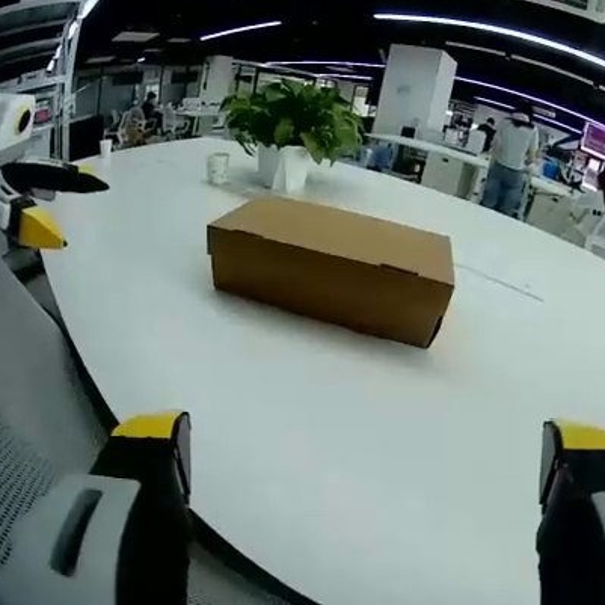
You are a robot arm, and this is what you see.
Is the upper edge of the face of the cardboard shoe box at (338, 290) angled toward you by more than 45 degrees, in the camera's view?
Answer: No.
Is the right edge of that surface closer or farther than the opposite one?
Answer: Closer.
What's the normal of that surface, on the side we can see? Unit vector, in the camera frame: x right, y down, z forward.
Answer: [-0.37, 0.54, -0.75]
